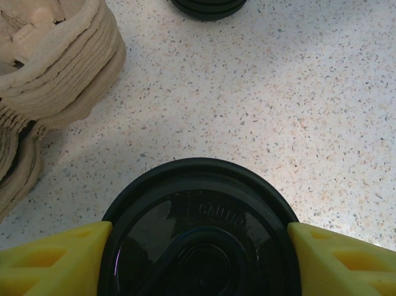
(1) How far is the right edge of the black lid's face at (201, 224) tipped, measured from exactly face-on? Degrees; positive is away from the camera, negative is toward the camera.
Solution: 0
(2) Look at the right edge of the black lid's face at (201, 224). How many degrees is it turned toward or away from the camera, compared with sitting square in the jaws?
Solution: 0°
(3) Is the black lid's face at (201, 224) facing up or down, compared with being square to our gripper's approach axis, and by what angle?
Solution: up by 38°
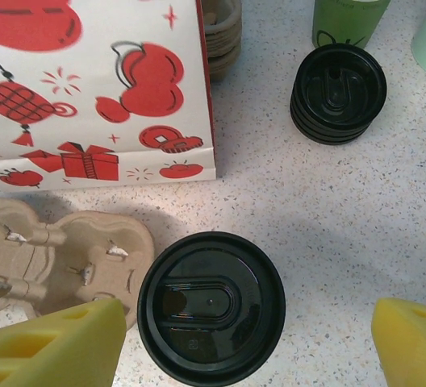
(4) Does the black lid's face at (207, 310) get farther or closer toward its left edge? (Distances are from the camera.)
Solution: farther
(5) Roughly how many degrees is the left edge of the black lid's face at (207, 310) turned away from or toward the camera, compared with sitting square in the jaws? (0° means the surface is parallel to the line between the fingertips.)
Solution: away by 2°
